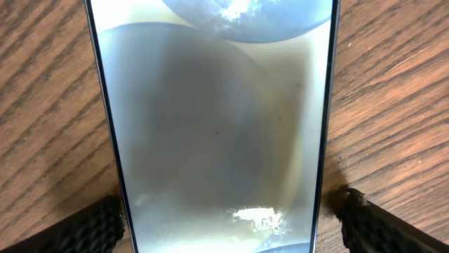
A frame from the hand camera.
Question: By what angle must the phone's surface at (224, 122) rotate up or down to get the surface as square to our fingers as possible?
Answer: turn it down by 9°

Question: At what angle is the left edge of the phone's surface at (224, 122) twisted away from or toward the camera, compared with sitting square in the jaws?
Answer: toward the camera by 1°

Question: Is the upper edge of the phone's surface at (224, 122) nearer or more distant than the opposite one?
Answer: nearer

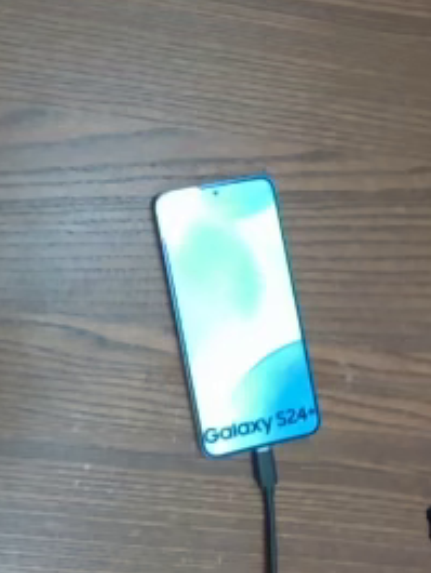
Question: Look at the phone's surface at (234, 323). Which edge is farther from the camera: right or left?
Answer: the right edge

